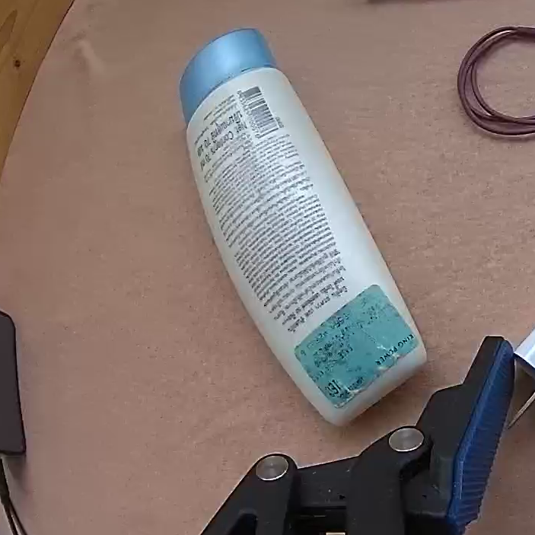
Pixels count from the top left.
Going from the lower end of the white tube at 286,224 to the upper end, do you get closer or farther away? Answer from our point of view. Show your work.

Ends: upper 229,32; lower 376,404
Axis, lower to upper (right, down, forward): (-0.37, -0.85, 0.39)
Result: farther away

